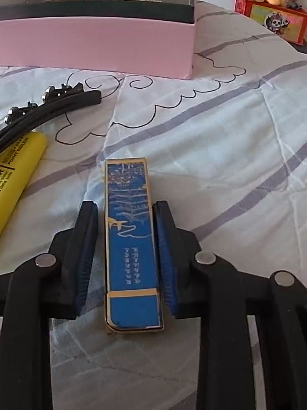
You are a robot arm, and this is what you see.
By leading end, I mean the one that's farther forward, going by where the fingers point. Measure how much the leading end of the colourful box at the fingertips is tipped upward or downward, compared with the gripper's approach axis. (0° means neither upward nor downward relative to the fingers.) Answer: up by 28°
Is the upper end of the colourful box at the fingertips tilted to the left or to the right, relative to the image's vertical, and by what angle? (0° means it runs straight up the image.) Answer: left by 2°
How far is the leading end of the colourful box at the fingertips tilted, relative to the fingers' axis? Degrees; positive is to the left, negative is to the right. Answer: 1
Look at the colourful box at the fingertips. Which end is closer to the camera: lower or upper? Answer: lower
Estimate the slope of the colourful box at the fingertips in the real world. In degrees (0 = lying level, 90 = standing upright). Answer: 3°
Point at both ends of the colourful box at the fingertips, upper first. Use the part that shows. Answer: <127, 158> and <133, 332>
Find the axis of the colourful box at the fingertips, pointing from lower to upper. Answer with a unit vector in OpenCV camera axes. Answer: x=-0.09, y=-0.83, z=0.55
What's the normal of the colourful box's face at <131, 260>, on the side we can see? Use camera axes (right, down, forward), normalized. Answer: x=0.07, y=-0.56, z=-0.83
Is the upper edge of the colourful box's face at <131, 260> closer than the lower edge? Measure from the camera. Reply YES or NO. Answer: NO
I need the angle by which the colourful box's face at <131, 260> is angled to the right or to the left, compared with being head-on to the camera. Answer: 0°
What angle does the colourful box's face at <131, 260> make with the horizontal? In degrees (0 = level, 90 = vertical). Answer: 3°
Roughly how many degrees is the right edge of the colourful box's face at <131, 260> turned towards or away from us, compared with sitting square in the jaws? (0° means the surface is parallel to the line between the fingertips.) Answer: towards by 1°
